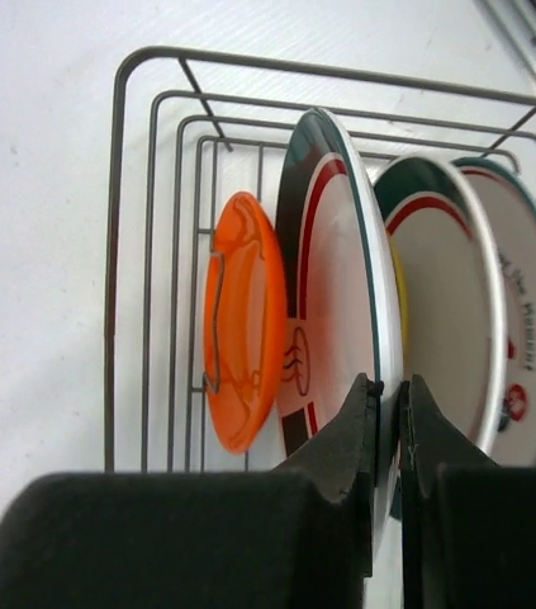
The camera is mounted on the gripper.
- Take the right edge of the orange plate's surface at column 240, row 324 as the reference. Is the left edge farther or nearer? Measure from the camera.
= Farther
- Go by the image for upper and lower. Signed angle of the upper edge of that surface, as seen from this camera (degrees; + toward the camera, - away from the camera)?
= -1
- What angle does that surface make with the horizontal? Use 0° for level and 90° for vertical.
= 66 degrees
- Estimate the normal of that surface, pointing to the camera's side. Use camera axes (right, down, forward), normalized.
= [-0.93, -0.03, -0.36]
